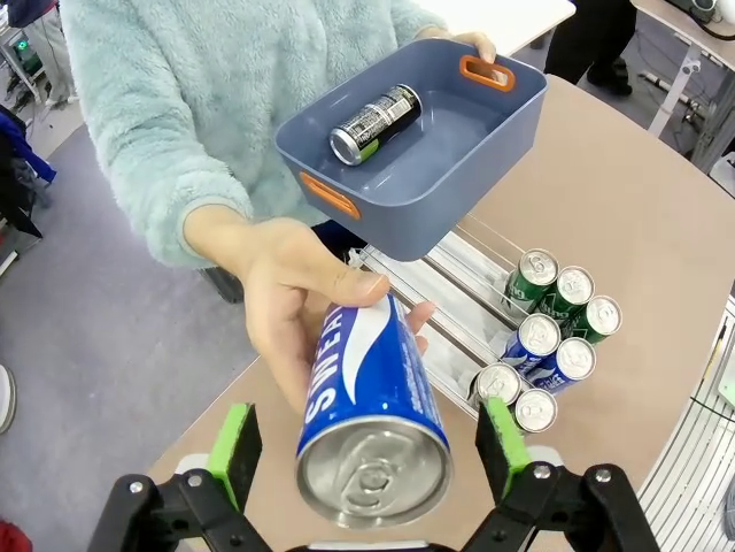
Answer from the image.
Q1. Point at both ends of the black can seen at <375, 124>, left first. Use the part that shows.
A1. <336, 155> and <416, 93>

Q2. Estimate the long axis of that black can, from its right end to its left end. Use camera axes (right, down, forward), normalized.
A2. x=-0.69, y=0.68, z=-0.24

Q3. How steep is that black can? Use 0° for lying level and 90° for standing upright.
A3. 0°

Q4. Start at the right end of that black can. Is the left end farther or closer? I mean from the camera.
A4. Closer

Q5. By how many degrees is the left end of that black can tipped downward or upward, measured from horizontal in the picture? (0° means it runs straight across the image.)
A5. 38° down

